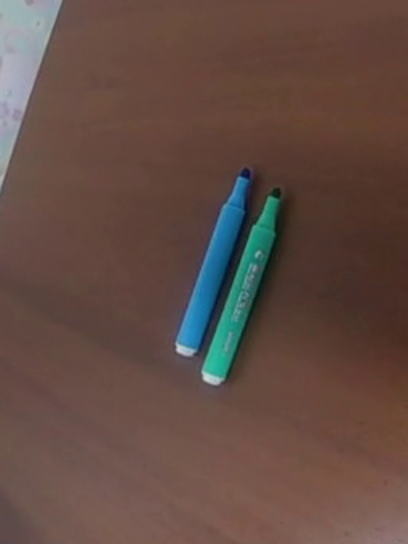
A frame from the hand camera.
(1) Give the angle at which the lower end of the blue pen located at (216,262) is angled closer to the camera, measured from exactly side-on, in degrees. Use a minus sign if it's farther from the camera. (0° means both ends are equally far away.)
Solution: 1
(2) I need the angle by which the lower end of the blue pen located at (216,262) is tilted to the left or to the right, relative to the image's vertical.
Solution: to the left by 19°
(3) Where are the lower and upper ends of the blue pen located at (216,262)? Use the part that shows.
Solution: (183,355) and (247,169)
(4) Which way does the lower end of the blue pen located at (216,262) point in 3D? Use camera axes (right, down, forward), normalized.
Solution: [-0.33, 0.94, 0.00]
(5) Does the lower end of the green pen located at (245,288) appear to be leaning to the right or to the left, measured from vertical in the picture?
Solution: to the left
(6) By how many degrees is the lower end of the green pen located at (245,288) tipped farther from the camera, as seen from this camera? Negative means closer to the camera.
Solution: 2
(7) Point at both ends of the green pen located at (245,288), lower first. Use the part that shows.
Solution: (211,385) and (277,190)
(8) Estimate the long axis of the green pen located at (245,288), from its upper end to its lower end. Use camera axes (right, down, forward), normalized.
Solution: [-0.32, 0.95, 0.03]
